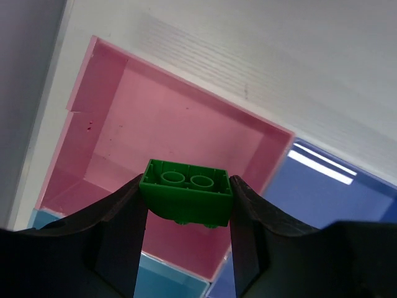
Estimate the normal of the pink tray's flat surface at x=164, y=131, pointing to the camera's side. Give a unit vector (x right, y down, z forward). (-0.04, 0.19, -0.98)
